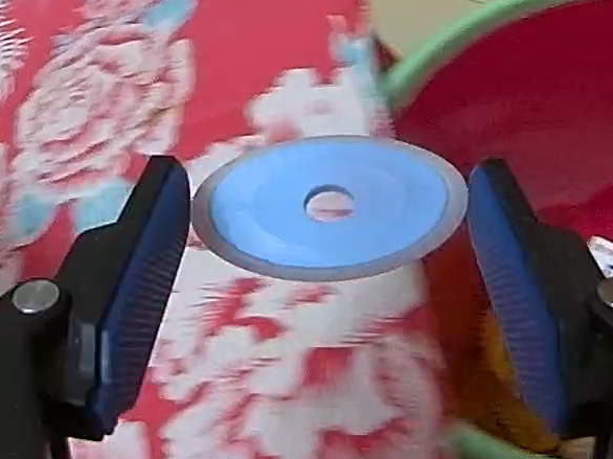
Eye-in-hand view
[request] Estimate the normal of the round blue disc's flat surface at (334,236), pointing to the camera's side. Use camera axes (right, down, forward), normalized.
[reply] x=-0.14, y=-0.36, z=-0.92
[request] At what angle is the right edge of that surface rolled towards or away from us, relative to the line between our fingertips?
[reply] towards us by 7 deg
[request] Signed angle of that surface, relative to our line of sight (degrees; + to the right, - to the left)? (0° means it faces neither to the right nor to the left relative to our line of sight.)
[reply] -7
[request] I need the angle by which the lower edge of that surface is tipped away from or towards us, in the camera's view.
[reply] towards us by 20 deg
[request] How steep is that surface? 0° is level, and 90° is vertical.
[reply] 13 deg
